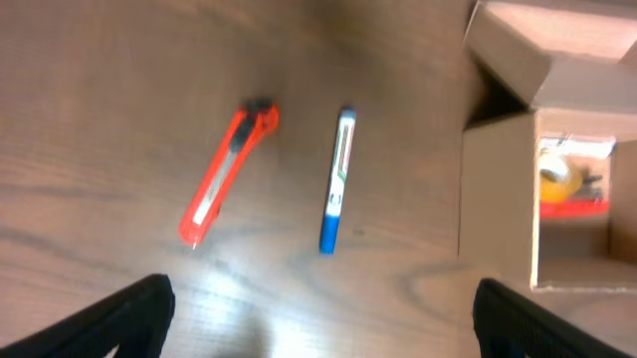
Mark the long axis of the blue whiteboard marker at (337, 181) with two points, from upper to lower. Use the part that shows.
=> (348, 107) and (326, 254)
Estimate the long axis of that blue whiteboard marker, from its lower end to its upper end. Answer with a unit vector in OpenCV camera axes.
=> (0.15, -0.99, 0.02)
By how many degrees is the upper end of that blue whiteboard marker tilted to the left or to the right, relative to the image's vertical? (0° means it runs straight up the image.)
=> 9° right
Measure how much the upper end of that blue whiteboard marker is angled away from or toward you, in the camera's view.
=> 2° away
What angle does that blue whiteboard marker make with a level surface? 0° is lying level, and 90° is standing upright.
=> 1°
